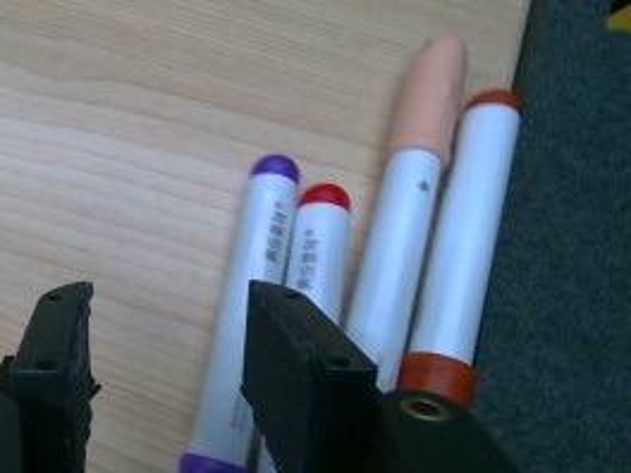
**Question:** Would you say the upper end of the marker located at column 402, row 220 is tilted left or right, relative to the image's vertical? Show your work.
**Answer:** Ends: upper column 444, row 34; lower column 364, row 384
Result: Right.

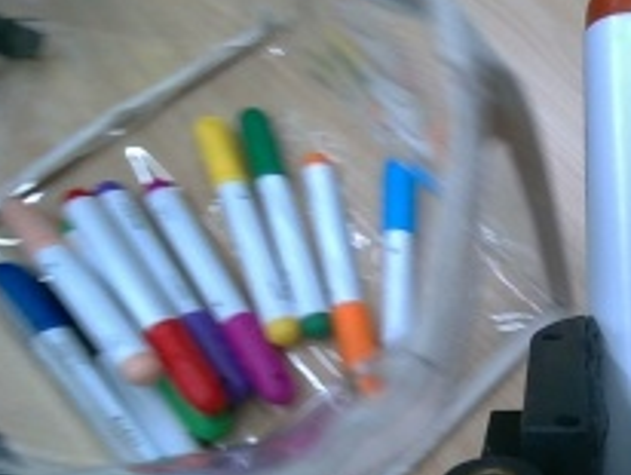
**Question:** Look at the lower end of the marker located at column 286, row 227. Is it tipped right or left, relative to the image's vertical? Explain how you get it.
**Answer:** Ends: lower column 321, row 336; upper column 248, row 109
Result: Right.

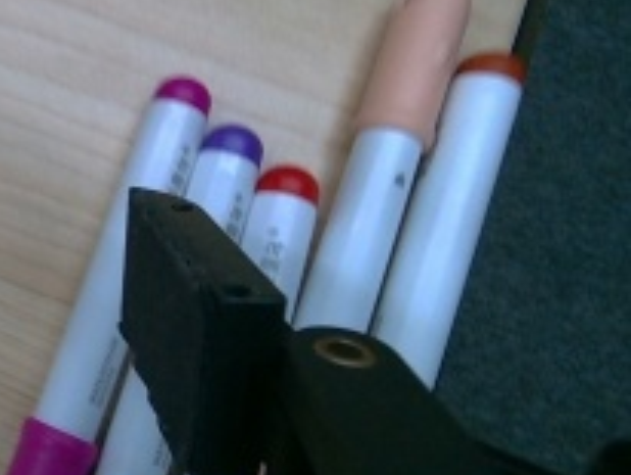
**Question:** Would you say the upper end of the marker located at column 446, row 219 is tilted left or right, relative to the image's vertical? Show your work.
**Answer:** Ends: upper column 504, row 53; lower column 392, row 374
Result: Right.

